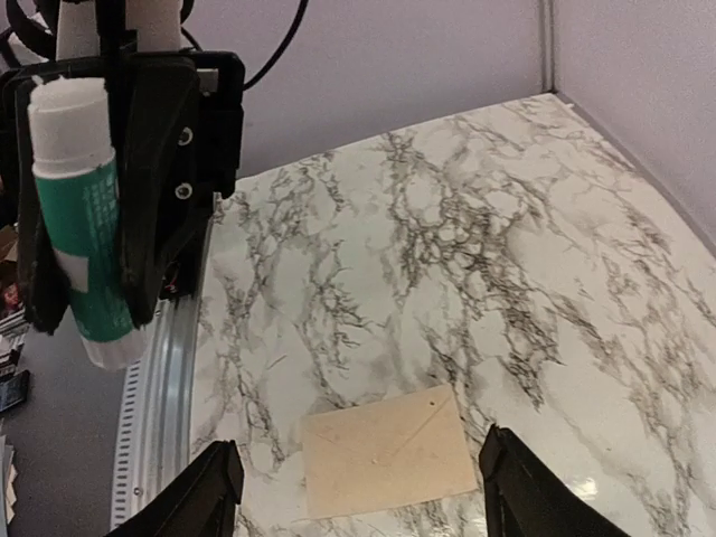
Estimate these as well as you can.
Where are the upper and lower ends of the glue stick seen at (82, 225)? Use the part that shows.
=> (71, 77) and (116, 369)
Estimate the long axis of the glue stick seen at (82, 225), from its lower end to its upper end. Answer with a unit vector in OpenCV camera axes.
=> x=0.21, y=-0.82, z=-0.54
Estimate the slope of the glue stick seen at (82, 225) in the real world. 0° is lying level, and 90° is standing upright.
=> 59°.
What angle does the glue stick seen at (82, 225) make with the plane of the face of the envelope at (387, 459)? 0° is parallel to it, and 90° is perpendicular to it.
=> 59°.
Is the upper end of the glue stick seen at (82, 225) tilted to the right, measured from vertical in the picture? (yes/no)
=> No.
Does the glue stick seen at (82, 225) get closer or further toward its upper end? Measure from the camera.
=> Closer.
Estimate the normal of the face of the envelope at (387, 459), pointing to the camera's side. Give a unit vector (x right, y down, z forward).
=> x=-0.24, y=-0.61, z=-0.75
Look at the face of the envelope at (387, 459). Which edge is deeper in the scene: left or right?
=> The left edge.
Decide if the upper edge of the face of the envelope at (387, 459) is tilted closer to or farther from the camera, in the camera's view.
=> Farther from the camera.
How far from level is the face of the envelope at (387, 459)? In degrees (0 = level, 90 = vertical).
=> 0°.
